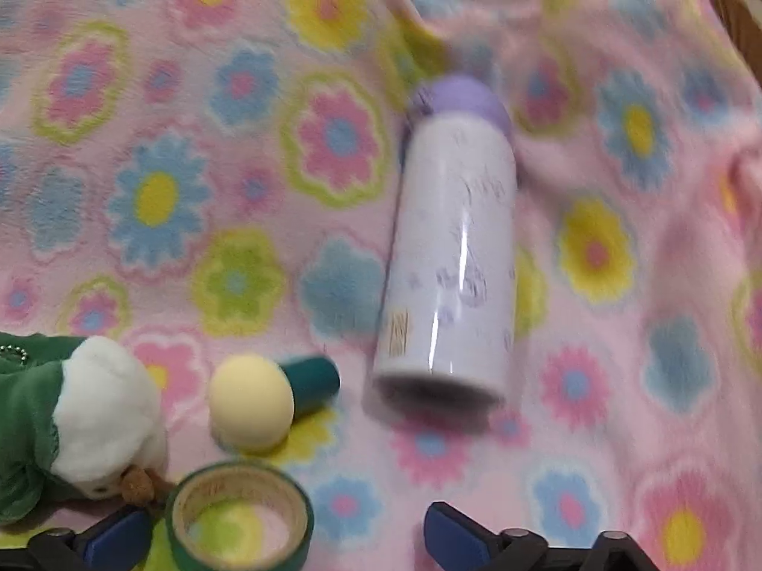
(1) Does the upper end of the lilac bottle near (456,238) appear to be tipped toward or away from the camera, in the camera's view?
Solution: Away
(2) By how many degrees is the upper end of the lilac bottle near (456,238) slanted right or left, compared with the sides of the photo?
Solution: Right by 5 deg
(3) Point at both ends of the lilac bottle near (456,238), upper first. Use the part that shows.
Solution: (462,74) and (436,403)
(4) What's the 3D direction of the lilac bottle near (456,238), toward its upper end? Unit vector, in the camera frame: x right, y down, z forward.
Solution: [0.17, -0.88, 0.44]
